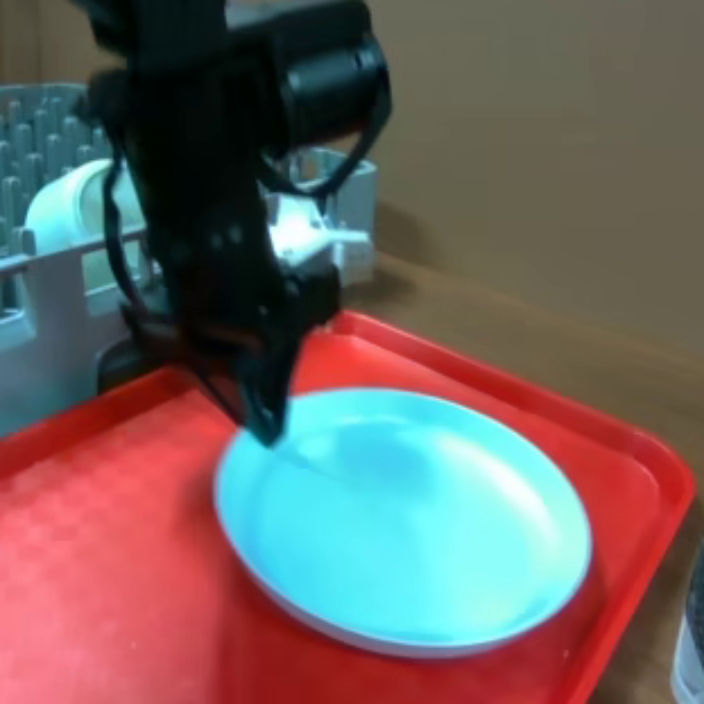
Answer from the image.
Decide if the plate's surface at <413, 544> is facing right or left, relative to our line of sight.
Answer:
right
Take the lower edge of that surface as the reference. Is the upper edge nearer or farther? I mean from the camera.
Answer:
farther
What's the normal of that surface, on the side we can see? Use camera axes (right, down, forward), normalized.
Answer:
x=0.10, y=-0.87, z=-0.49
